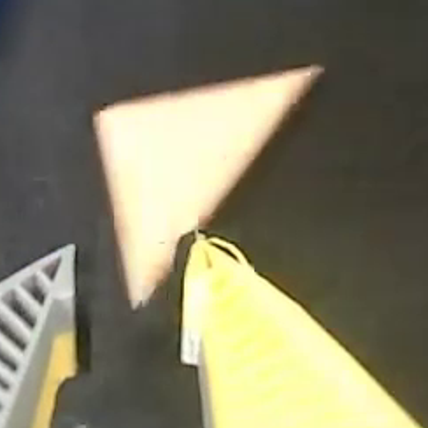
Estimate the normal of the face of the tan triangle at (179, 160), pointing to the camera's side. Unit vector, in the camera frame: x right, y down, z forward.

x=0.03, y=0.24, z=-0.97

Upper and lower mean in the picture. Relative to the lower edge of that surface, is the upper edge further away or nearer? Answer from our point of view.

Nearer

